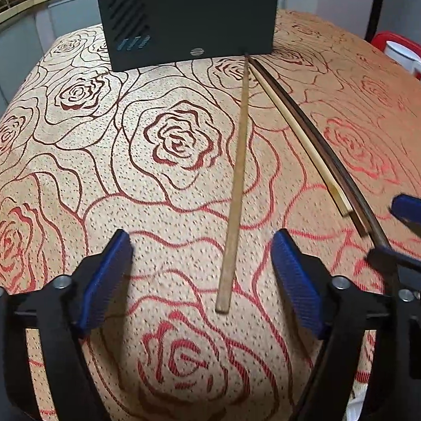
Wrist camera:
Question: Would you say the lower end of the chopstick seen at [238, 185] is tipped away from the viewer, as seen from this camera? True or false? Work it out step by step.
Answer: Ends: lower [221, 313]; upper [246, 55]
Axis, upper to lower (right, down, forward): [-0.15, 0.84, -0.52]
Result: False.

